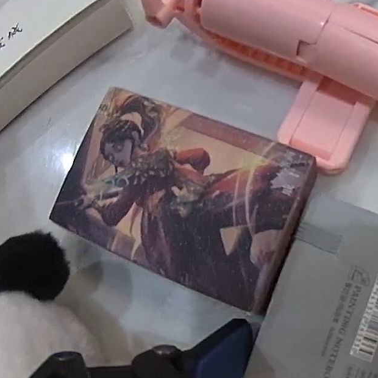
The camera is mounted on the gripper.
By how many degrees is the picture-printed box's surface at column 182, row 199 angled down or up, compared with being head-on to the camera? 16° up
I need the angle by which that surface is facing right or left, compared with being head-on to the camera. 17° left
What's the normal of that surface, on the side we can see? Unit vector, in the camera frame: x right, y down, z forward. x=-0.27, y=-0.29, z=-0.92
